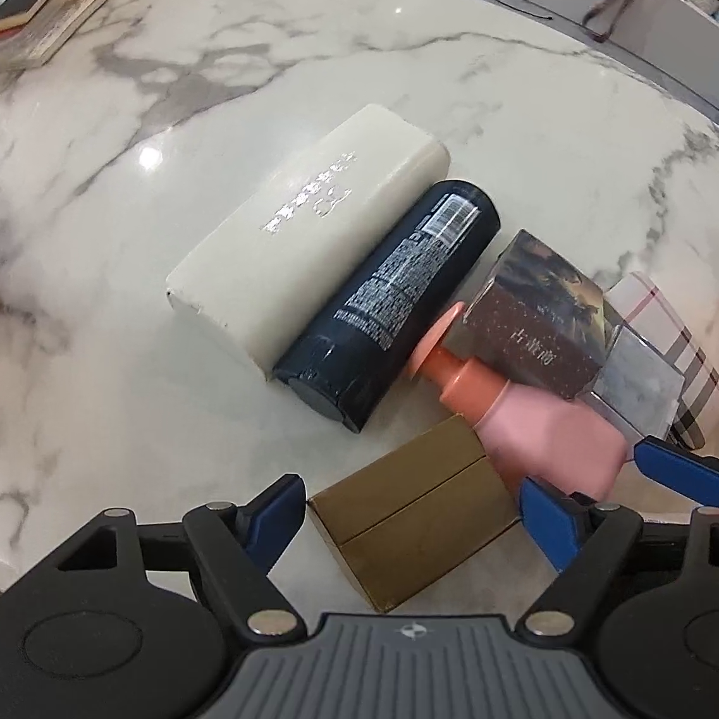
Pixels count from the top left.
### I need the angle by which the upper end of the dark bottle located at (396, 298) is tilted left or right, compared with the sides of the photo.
38 deg right.

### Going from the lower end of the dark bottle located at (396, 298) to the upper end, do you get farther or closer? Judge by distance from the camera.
Farther.

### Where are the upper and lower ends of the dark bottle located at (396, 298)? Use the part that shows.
(482, 190) and (313, 408)

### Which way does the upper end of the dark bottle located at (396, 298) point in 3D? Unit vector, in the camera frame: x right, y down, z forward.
[0.56, -0.75, 0.34]

